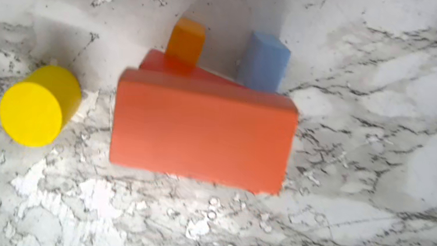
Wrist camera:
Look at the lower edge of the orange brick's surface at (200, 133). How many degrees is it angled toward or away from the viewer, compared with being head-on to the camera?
away by 23°

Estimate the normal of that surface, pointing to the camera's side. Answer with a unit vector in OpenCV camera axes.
x=0.01, y=0.37, z=-0.93

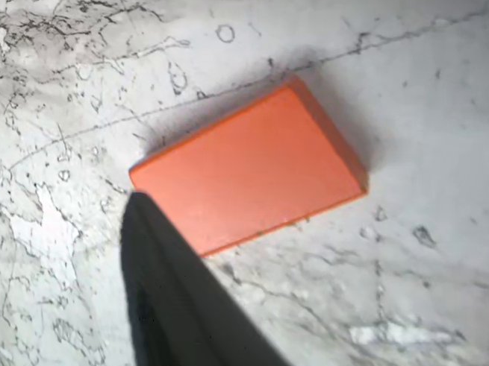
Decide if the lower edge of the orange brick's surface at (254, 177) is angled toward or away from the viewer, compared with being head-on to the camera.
away

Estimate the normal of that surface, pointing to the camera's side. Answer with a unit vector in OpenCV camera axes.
x=-0.25, y=0.33, z=-0.91

